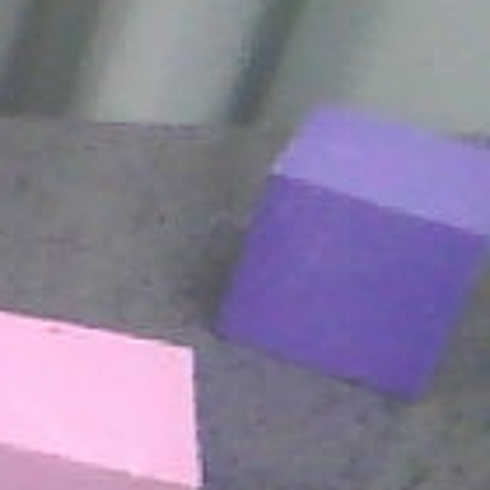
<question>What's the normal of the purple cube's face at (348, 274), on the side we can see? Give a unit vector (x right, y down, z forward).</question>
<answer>[-0.26, 0.40, -0.88]</answer>
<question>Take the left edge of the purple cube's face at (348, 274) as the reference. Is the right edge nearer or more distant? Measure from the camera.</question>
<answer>Nearer</answer>
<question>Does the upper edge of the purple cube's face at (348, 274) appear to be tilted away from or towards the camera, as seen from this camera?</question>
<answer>Towards the camera</answer>
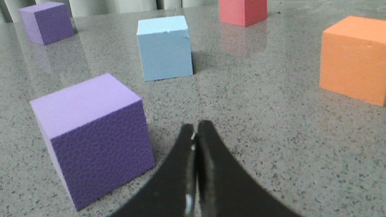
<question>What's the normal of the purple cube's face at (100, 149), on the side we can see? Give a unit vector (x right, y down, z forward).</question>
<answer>[0.59, 0.37, -0.72]</answer>
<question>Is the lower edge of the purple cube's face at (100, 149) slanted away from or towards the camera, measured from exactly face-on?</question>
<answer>Away from the camera</answer>
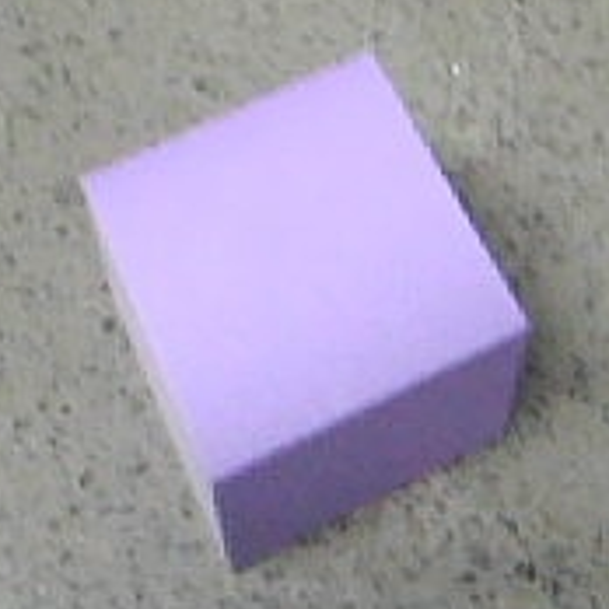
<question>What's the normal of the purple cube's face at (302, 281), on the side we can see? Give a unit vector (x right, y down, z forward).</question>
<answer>[-0.02, -0.35, -0.94]</answer>
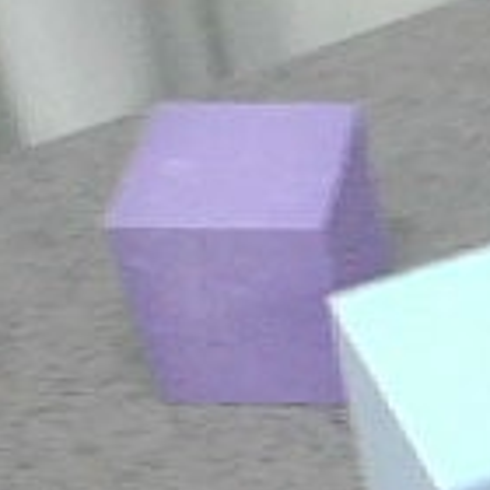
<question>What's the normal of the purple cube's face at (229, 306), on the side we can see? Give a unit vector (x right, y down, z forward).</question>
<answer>[-0.22, 0.59, -0.78]</answer>
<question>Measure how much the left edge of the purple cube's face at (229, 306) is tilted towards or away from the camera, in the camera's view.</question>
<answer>Away from the camera by 17°</answer>
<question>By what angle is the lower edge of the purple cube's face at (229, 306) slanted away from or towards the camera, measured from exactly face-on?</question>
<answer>Away from the camera by 39°</answer>
